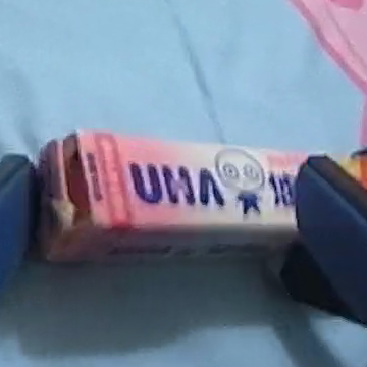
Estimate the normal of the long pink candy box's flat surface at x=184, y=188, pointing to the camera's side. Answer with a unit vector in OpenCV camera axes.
x=0.59, y=-0.31, z=-0.74
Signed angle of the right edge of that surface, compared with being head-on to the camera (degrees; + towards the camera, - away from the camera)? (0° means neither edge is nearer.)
-38
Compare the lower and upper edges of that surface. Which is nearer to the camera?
Lower.
